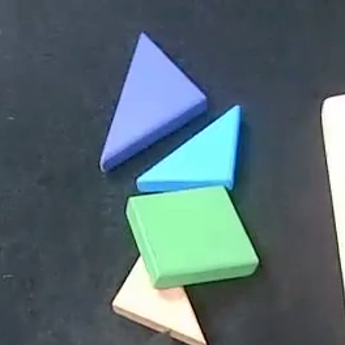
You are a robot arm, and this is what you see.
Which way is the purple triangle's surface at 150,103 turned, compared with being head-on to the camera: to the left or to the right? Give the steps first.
Normal (right, down, forward): [-0.11, -0.62, -0.78]
Result: to the left
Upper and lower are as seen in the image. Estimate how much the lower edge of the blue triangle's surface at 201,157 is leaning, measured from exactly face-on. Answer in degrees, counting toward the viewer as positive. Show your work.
Normal (right, down, forward): [-0.13, -0.58, -0.80]
Result: 37
